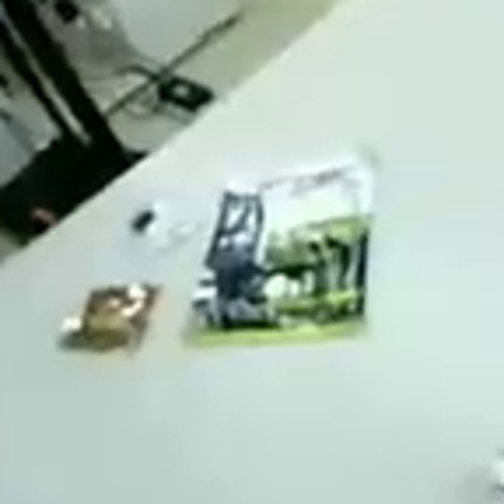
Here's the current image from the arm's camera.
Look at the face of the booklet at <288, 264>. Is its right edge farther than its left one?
Nope.
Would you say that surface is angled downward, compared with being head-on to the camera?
Nope.
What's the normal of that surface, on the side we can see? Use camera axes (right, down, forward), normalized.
[-0.39, -0.61, -0.68]
